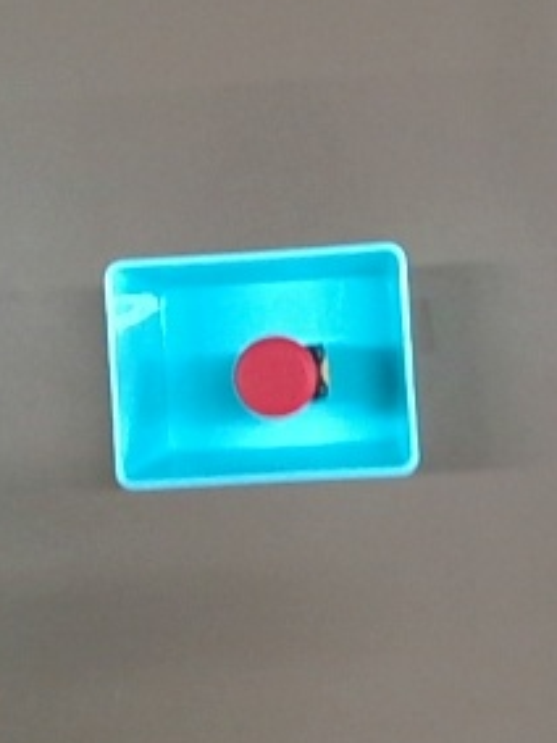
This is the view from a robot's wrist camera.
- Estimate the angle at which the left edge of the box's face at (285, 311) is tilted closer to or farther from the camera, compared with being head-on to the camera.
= farther from the camera by 7 deg
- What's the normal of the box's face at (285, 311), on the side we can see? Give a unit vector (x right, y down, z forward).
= x=-0.12, y=0.02, z=-0.99
